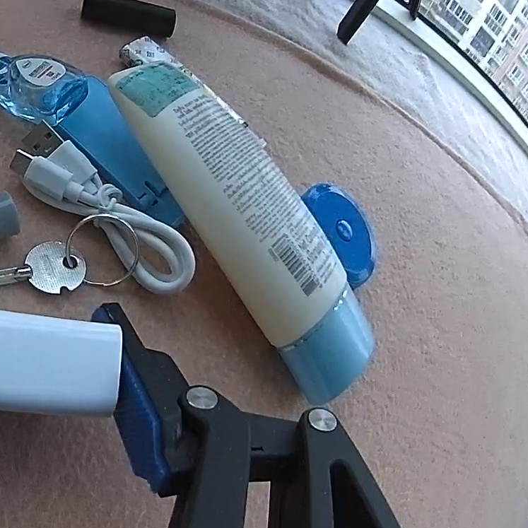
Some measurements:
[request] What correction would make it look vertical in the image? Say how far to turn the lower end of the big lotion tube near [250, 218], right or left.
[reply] turn it 34° left
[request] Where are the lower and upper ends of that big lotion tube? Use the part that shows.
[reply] [347, 389] and [127, 62]
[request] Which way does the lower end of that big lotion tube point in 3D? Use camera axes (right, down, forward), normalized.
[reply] [0.57, 0.82, 0.10]
